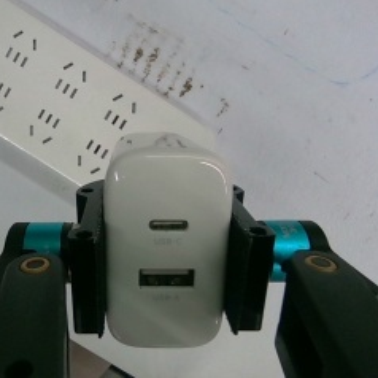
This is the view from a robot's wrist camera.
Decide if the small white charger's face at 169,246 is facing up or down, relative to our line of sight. Down
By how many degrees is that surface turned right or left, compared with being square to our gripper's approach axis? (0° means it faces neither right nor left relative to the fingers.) 1 degree left
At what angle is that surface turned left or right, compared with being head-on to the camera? 8 degrees right
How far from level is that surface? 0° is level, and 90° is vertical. 6 degrees
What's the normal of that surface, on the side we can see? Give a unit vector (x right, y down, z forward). x=0.18, y=0.24, z=-0.95
